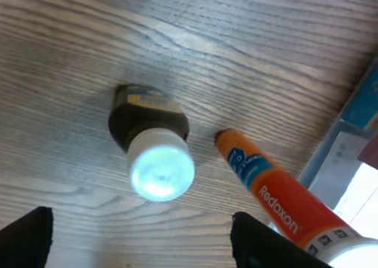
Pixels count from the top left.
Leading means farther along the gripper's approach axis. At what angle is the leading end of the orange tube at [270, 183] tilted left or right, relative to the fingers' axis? 5° left.
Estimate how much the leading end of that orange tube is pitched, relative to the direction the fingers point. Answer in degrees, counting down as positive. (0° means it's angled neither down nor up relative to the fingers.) 1
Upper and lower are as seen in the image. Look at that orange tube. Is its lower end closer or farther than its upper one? Closer.
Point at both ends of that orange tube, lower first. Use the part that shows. [333, 252] and [221, 131]
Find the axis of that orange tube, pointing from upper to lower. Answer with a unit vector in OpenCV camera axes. [0.25, 0.41, -0.87]
